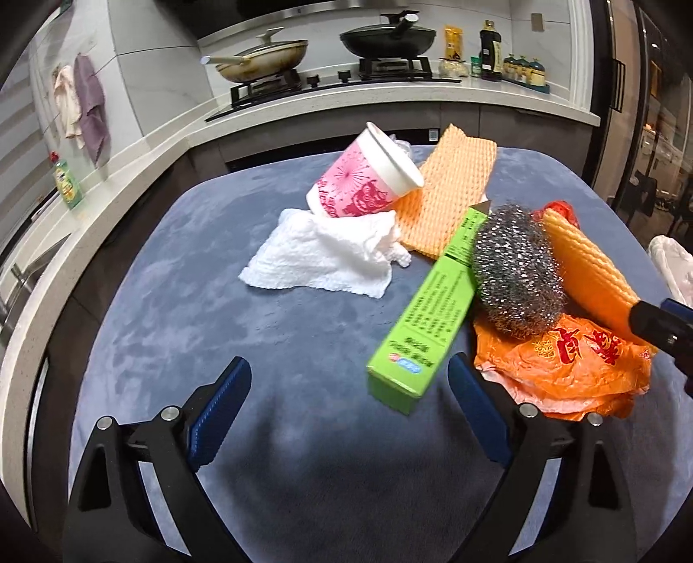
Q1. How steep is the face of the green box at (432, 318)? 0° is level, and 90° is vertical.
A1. 6 degrees

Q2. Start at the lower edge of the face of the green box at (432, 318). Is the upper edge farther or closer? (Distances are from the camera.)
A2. farther

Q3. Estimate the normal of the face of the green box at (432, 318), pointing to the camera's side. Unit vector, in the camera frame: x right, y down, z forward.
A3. [-0.05, -0.61, -0.79]

